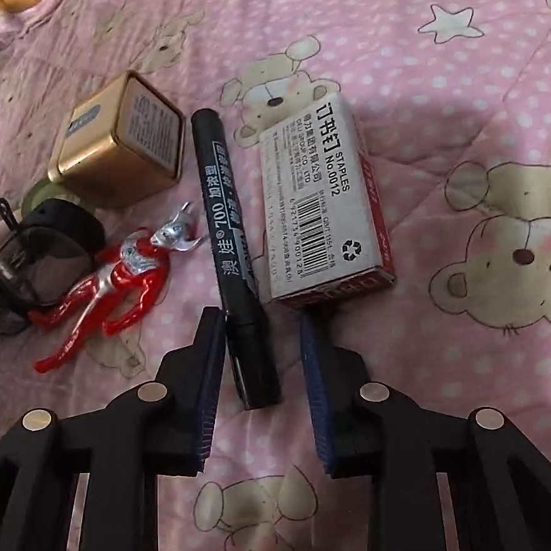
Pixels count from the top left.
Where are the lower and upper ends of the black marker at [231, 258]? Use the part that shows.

[263, 407] and [204, 108]

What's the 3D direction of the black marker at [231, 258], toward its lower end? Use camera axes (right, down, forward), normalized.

[0.23, 0.90, -0.36]

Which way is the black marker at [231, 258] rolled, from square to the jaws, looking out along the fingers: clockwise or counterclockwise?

Counterclockwise

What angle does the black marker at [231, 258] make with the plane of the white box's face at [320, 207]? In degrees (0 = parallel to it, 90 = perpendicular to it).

2°

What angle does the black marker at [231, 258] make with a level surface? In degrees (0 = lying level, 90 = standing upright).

1°

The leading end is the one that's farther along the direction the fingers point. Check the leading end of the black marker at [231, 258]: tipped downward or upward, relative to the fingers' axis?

Upward

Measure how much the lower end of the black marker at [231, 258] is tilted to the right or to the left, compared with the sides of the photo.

To the right by 11°

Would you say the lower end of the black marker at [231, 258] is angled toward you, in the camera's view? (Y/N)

Y

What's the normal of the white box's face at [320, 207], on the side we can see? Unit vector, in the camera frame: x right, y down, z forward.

[-0.52, -0.24, -0.82]

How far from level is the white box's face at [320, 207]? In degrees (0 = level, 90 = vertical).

6°

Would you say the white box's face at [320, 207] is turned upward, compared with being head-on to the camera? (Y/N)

Y

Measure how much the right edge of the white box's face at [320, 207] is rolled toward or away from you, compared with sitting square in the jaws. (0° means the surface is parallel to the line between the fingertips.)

Toward me by 34°

